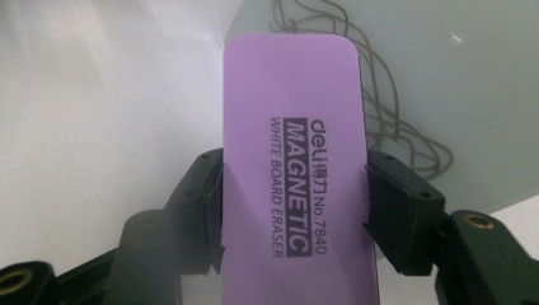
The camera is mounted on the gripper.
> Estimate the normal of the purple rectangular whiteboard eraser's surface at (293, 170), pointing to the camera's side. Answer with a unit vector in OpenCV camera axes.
(0.02, -0.17, -0.98)
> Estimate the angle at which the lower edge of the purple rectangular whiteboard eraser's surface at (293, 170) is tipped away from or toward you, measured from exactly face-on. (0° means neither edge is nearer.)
6 degrees toward
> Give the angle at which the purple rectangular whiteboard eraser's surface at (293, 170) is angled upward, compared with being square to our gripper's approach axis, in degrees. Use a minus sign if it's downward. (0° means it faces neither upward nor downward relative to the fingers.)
27
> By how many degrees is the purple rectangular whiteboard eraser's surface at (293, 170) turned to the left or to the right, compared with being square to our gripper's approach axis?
1 degree right
